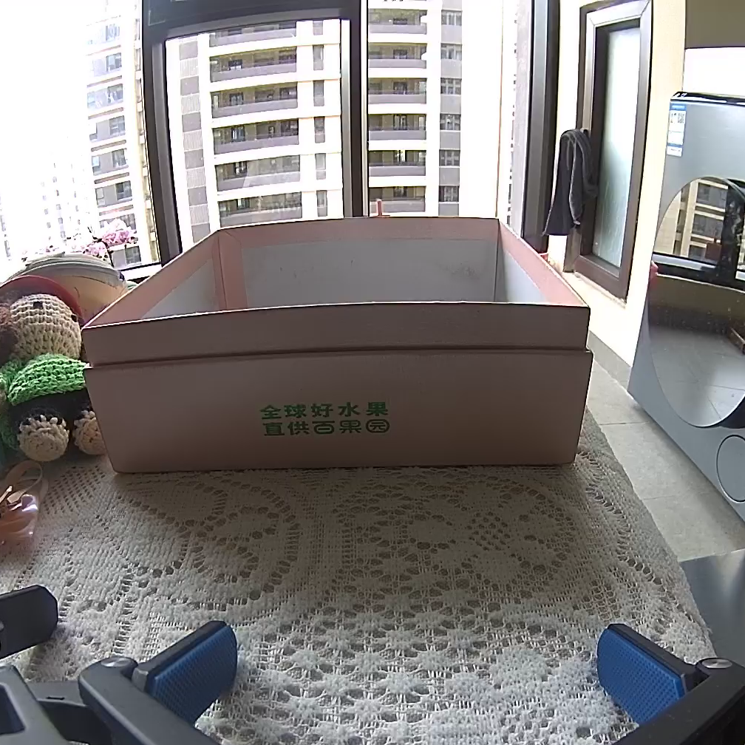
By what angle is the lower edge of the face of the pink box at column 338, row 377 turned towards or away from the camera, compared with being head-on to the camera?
24° away

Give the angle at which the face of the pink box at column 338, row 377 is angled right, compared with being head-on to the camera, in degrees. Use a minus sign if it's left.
-5

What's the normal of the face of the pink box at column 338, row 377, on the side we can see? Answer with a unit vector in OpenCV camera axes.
x=-0.03, y=0.40, z=-0.92

